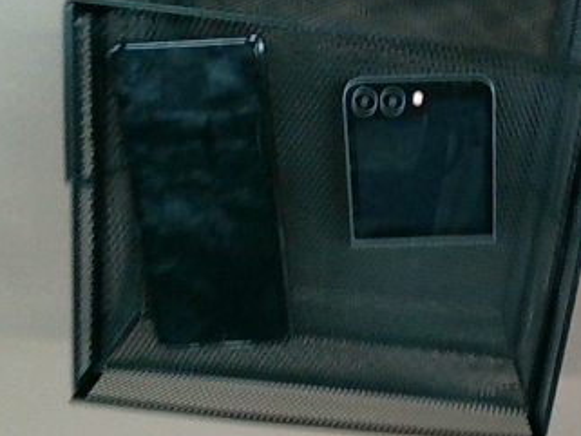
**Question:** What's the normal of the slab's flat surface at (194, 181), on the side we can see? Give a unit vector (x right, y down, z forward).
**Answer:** x=-0.17, y=0.31, z=-0.94

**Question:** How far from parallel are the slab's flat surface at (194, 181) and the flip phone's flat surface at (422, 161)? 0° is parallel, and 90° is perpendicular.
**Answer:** 1 degree

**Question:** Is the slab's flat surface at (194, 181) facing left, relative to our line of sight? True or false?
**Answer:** true

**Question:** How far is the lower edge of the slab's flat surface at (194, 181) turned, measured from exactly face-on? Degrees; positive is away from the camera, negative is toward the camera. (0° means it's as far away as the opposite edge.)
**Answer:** 16

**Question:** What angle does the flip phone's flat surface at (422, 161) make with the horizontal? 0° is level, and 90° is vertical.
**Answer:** 2 degrees

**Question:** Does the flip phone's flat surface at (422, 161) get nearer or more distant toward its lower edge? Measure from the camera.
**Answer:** more distant

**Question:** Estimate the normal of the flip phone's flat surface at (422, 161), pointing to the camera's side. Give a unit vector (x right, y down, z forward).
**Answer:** x=-0.18, y=0.29, z=-0.94

